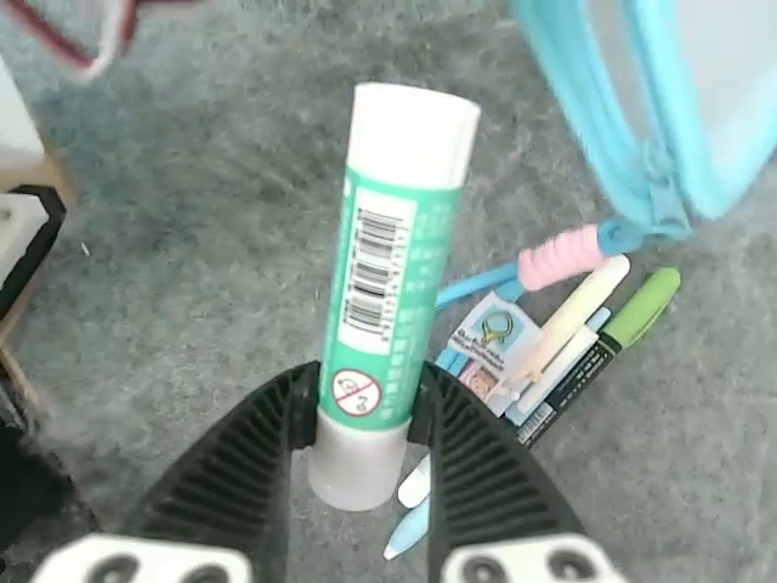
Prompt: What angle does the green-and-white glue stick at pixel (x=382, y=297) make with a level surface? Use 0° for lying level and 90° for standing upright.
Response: 21 deg

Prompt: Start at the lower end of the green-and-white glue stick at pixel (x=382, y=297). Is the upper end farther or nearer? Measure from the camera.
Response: nearer

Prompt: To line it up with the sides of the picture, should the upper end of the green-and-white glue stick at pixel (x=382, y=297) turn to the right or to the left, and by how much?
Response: turn it left by 10 deg

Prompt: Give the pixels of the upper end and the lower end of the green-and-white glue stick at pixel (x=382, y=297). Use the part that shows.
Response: (x=418, y=87) and (x=345, y=510)

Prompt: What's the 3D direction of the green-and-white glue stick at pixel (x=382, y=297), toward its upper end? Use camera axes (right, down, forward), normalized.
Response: x=0.16, y=-0.89, z=-0.44

